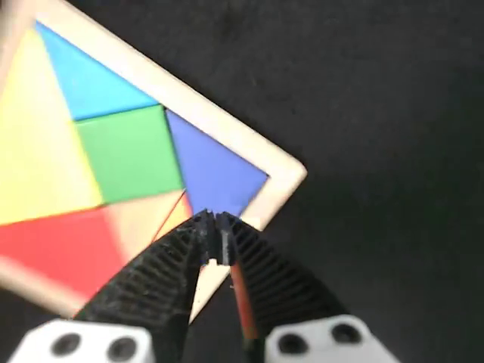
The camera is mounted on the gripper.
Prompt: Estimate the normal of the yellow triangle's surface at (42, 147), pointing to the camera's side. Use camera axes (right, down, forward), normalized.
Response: (0.02, 0.30, -0.95)

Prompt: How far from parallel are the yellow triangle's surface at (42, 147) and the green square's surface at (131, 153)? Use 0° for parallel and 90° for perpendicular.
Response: 1°.

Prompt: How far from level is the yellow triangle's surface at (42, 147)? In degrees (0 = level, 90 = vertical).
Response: 2°.

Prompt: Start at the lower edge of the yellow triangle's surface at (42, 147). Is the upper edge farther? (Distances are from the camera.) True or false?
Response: False.

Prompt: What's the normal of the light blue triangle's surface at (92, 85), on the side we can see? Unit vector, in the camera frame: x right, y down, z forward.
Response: (0.04, 0.28, -0.96)

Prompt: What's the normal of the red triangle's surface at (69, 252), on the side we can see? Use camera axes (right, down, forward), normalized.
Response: (0.03, 0.32, -0.95)

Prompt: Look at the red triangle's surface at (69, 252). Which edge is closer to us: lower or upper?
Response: The upper edge.

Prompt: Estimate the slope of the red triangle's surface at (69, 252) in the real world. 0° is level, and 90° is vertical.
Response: 1°.

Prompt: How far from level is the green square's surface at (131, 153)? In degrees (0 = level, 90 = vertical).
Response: 2°.

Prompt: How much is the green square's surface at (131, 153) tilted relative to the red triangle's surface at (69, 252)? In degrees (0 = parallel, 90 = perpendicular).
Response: 2°.

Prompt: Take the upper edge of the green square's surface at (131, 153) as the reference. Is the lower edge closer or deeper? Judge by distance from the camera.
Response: Deeper.

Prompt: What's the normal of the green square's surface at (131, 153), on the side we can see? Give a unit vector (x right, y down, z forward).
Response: (0.01, 0.31, -0.95)

